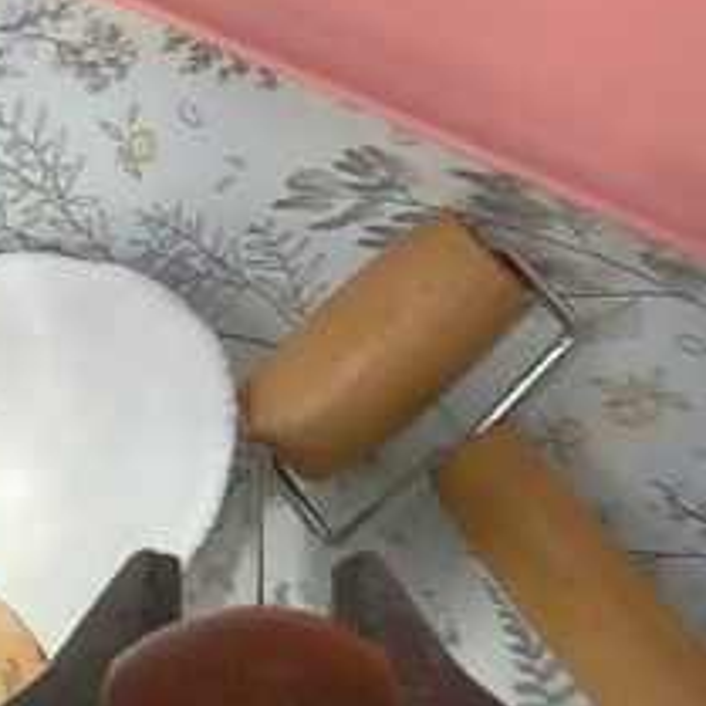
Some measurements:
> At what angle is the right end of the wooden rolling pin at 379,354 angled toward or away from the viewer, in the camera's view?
toward by 7 degrees
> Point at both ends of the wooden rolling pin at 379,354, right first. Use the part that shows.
492,256 and 267,452
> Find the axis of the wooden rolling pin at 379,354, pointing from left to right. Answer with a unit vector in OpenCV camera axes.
(0.75, -0.65, -0.13)
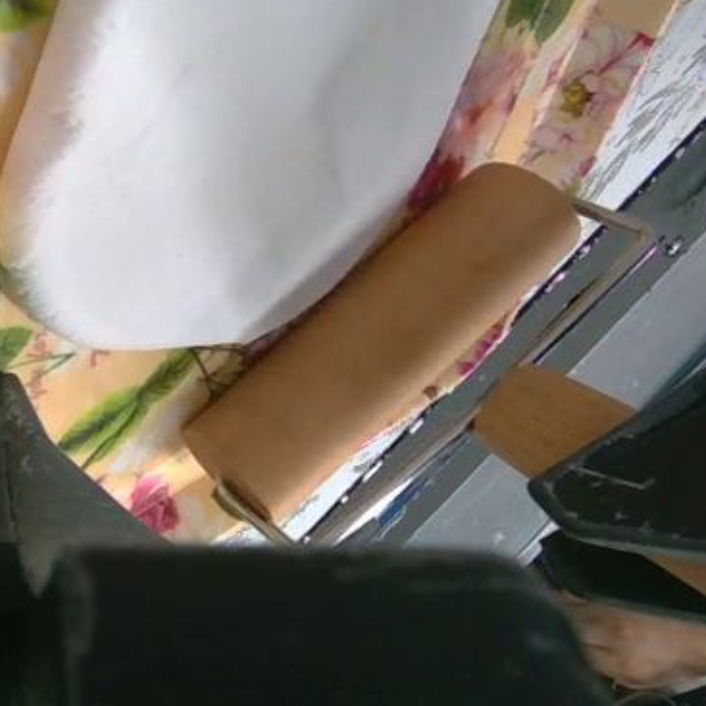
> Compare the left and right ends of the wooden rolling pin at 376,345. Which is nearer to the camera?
left
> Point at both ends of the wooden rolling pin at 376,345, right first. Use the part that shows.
552,185 and 221,485
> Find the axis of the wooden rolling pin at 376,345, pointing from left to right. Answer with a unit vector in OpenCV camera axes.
(0.69, -0.68, 0.25)
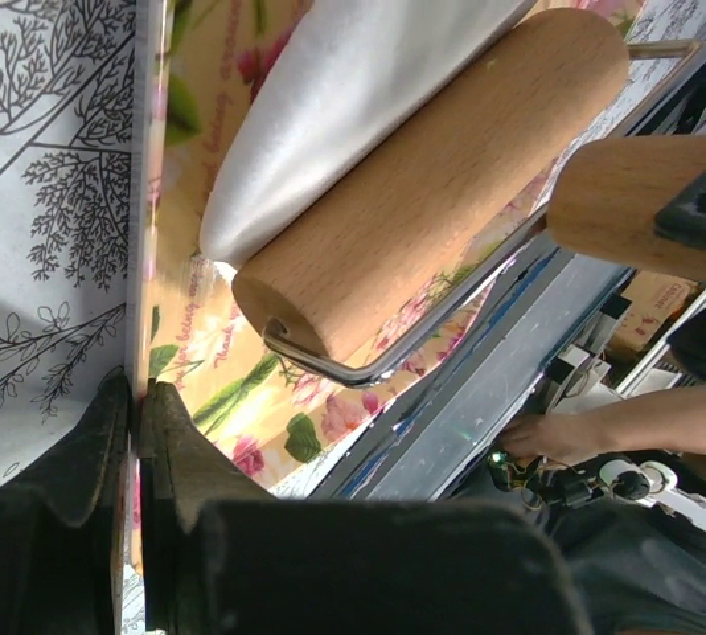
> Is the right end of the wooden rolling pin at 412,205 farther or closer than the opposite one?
farther
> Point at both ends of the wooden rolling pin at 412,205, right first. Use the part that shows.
607,22 and 268,340
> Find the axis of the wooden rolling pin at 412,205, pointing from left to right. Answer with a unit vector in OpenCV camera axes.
(0.64, -0.65, 0.41)
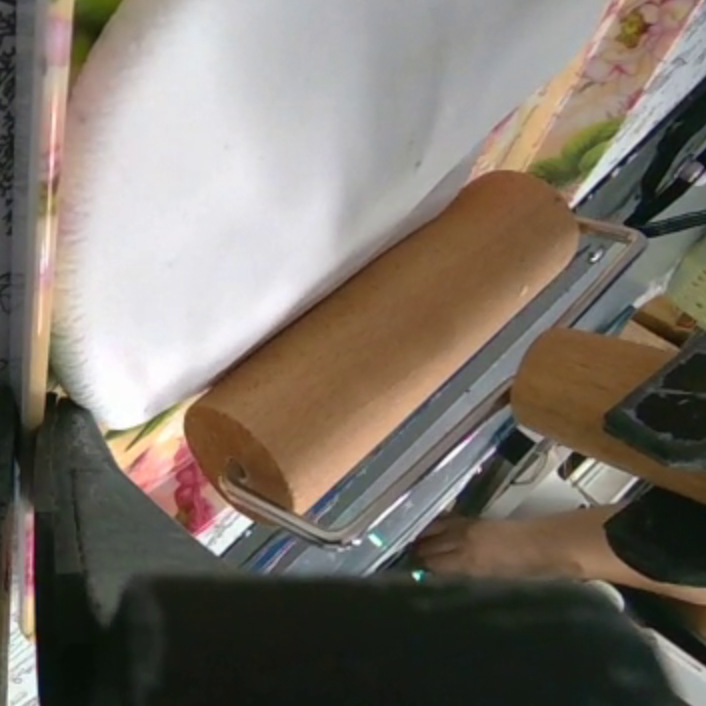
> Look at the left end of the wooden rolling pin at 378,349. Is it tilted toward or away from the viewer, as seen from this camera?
toward
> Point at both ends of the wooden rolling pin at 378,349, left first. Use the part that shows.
218,487 and 556,194
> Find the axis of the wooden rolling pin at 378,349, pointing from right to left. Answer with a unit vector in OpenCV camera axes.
(-0.60, 0.54, -0.59)
